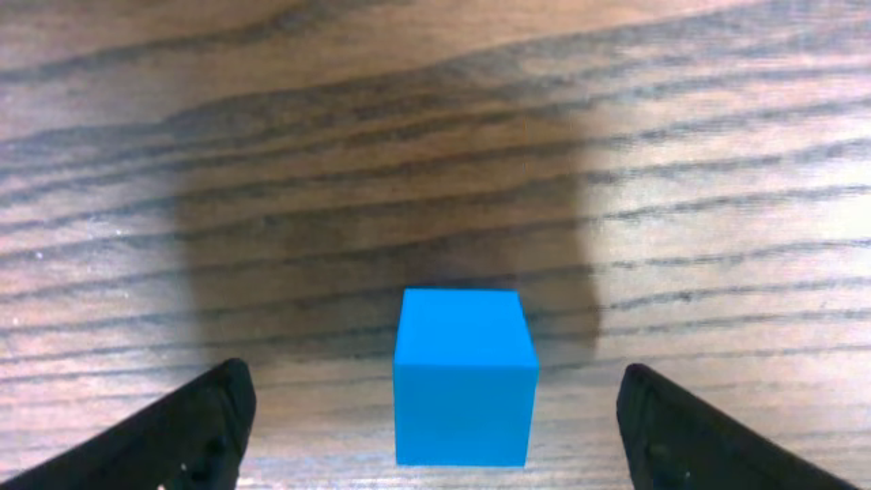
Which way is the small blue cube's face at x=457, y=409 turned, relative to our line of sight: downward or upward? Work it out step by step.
Normal (right, down, forward): [-0.01, 0.34, -0.94]
Result: down
